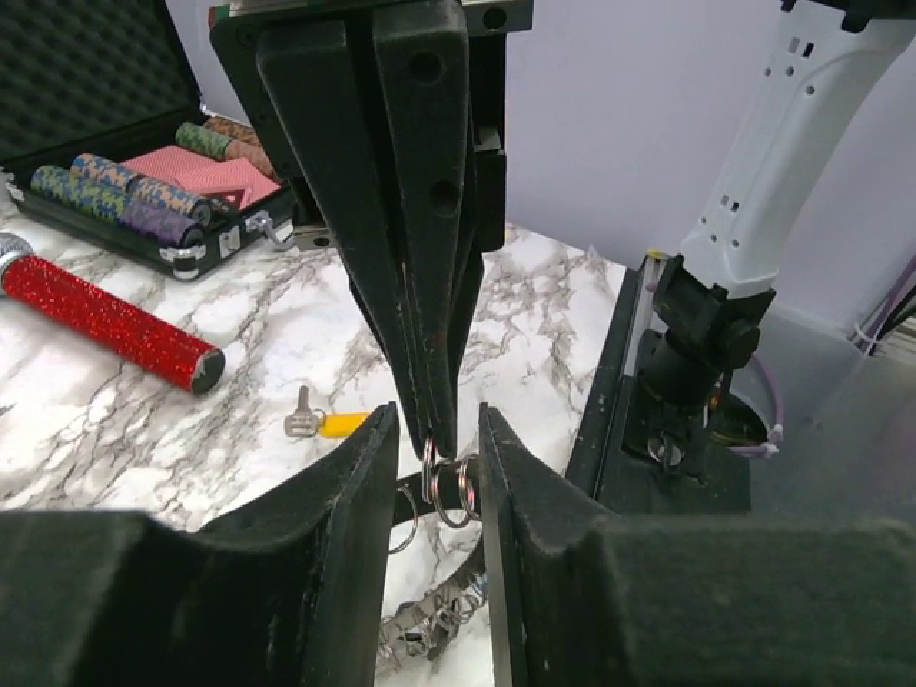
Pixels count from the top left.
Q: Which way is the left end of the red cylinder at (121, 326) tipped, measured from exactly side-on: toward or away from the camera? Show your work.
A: Ends: left (6, 265); right (218, 378)
Axis, right to left (right, down, forward): (-0.89, -0.42, 0.18)
Result: away from the camera
